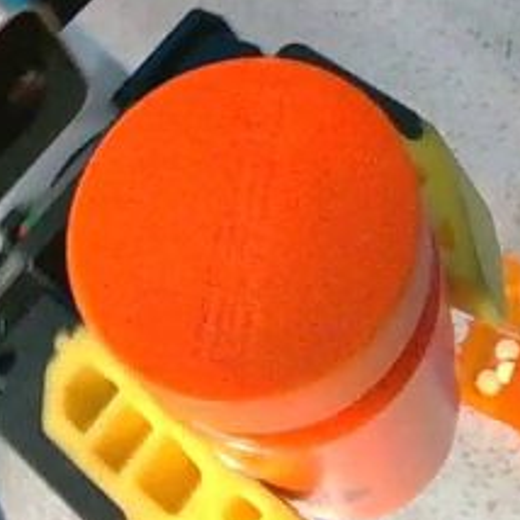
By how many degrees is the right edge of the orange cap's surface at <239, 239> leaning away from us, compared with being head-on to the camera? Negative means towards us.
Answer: -13
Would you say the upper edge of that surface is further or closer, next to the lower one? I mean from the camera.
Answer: Further.
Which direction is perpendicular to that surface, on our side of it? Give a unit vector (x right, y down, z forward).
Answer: x=-0.19, y=-0.31, z=-0.93
